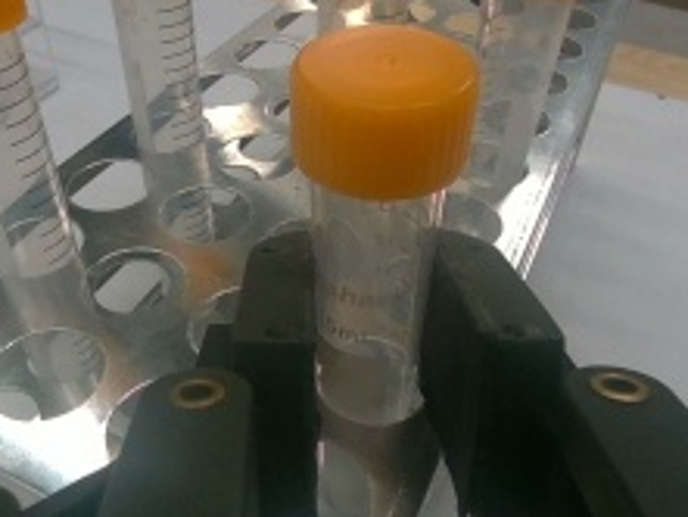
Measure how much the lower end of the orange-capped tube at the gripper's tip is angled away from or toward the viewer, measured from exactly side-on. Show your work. Ends: lower (369,422); upper (384,26)
Axis, upper to lower (right, down, forward): (0.01, 0.68, 0.73)
Result: 49 degrees away
